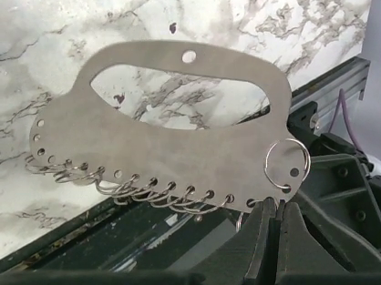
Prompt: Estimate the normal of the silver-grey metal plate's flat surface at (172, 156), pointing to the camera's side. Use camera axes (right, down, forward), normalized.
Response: x=-0.49, y=-0.22, z=-0.84

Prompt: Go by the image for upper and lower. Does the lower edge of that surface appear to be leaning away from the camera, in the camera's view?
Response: No

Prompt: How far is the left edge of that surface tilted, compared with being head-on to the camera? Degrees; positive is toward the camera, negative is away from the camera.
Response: -33

